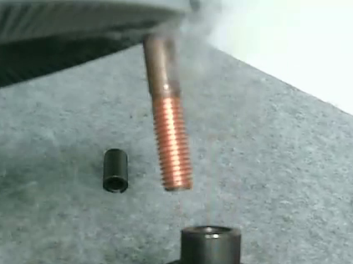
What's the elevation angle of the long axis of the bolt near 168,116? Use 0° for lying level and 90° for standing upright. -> 41°.
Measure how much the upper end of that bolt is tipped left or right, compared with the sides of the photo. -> Left by 7°.
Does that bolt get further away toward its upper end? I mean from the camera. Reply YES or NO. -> YES
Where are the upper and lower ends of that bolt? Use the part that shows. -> 157,35 and 177,190
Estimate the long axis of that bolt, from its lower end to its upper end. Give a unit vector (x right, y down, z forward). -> x=-0.11, y=-0.97, z=0.24
